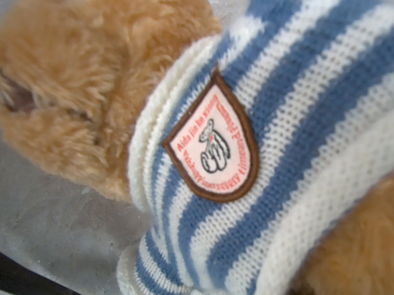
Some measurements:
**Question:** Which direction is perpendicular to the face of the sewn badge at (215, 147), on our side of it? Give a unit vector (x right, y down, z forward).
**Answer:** x=-0.69, y=0.01, z=-0.72

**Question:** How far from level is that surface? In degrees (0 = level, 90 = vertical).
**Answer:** 31 deg

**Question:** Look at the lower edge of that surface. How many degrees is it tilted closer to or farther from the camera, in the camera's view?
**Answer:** farther from the camera by 1 deg

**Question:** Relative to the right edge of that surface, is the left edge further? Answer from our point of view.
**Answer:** yes

